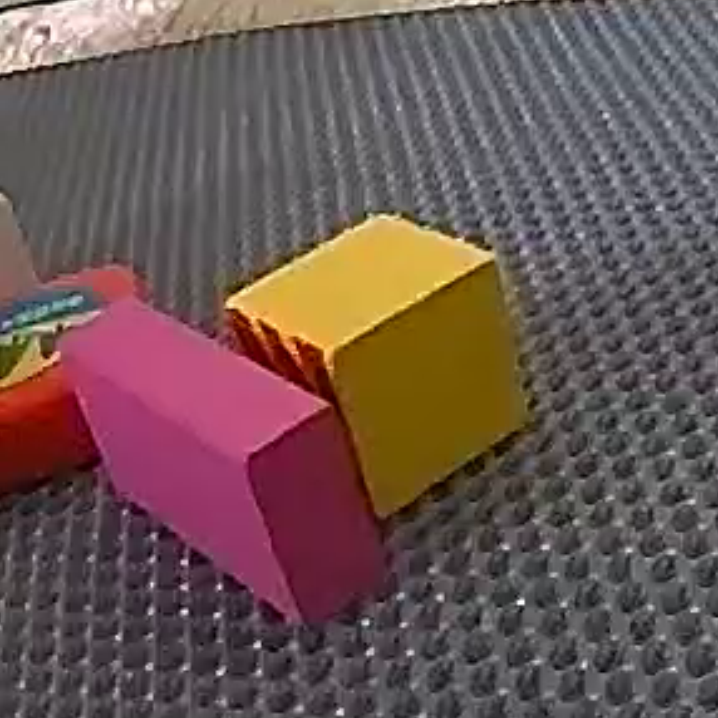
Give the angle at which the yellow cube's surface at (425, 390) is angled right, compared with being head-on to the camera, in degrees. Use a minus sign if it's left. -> 34
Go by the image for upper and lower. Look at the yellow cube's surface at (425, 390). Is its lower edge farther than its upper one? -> Yes.
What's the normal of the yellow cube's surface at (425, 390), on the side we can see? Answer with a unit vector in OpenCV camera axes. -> (0.51, 0.20, -0.84)
